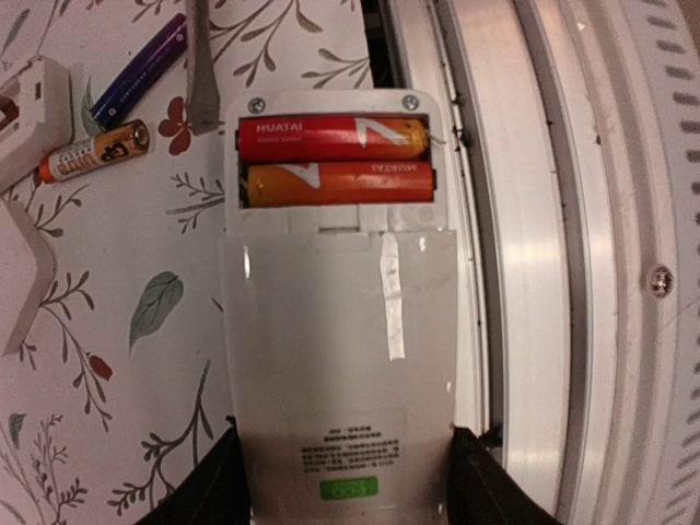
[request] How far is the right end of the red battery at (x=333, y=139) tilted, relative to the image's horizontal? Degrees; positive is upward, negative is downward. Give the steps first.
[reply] Ends: right (x=428, y=142); left (x=237, y=141)
Result: 0
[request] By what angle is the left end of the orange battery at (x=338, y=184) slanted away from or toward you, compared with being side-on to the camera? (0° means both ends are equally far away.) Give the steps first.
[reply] Ends: left (x=242, y=190); right (x=433, y=182)
Axis, right to left (right, down, forward): [-1.00, 0.05, -0.07]
Result: toward me by 3°
